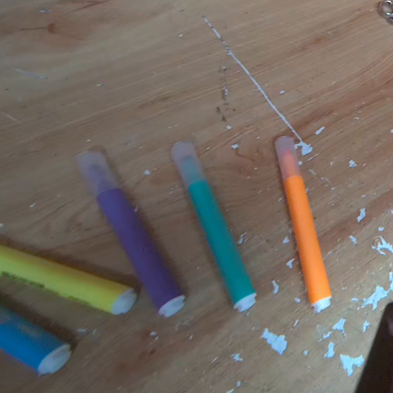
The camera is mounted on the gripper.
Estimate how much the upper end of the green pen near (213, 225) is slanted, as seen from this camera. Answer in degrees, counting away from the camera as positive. 21
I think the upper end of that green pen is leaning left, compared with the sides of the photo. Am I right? yes
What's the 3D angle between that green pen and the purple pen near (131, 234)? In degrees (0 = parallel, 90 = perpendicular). 8°
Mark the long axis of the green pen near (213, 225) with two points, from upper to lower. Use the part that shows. (179, 142) and (248, 308)
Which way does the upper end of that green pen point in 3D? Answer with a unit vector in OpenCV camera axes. x=-0.34, y=-0.84, z=0.41
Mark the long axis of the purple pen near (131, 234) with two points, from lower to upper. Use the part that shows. (175, 312) and (84, 152)
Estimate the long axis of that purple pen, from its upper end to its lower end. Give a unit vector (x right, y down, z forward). x=0.47, y=0.77, z=-0.43
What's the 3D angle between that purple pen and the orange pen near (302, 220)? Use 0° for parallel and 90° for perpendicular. 20°
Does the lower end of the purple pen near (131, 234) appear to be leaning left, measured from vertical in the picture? no
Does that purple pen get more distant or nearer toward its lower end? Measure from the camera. nearer
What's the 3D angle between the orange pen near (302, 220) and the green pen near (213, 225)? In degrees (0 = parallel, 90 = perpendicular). 12°
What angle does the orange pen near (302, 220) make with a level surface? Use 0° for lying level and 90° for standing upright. 1°
